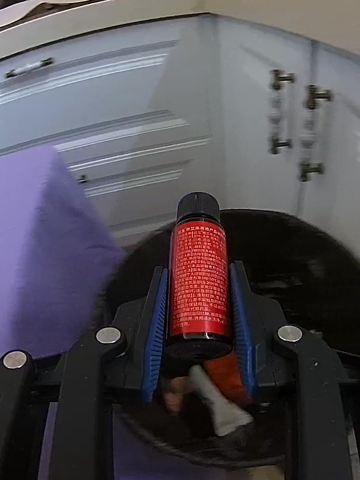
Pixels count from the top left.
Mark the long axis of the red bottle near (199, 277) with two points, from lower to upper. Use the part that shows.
(200, 361) and (197, 192)
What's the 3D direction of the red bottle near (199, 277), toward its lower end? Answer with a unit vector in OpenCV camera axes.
(-0.03, 0.78, -0.62)
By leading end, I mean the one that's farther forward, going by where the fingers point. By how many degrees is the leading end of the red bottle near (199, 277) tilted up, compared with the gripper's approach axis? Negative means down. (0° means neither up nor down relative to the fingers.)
29
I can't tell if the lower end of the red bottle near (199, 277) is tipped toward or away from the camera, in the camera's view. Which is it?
toward the camera
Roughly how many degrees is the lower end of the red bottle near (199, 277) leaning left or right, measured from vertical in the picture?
1° right
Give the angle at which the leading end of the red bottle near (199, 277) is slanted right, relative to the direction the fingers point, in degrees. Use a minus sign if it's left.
-1
